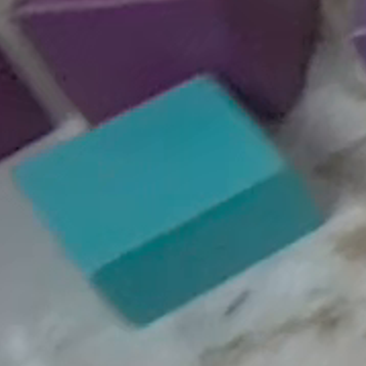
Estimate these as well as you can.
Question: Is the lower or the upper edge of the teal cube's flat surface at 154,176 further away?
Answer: The upper edge.

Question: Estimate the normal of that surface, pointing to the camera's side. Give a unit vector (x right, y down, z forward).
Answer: (-0.35, -0.69, -0.63)

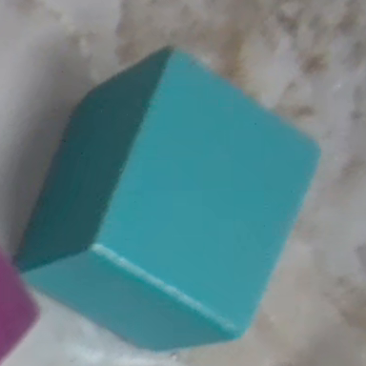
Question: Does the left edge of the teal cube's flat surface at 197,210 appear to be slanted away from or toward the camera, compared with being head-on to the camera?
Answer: Toward the camera.

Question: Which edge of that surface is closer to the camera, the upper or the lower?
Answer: The lower edge.

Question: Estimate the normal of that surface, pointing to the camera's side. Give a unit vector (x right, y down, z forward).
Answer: (0.77, -0.28, -0.57)

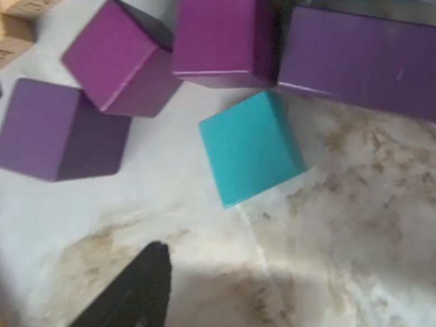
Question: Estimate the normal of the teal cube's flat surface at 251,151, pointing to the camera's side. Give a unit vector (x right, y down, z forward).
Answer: (-0.44, 0.05, -0.90)

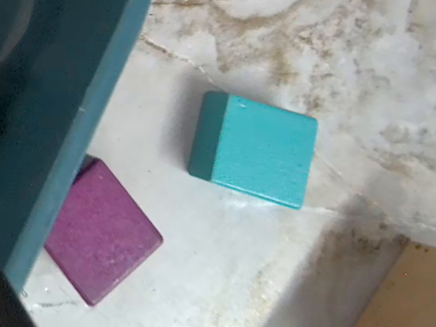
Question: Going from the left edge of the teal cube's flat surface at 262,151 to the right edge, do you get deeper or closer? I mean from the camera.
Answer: Deeper.

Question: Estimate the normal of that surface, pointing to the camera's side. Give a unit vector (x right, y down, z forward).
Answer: (0.53, 0.08, -0.84)

